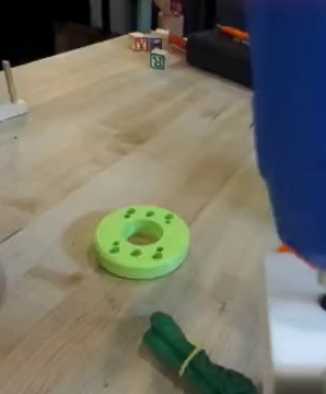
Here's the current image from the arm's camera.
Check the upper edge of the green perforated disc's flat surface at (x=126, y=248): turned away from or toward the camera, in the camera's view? Away
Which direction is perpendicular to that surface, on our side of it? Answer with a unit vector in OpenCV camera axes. x=0.04, y=-0.80, z=-0.60
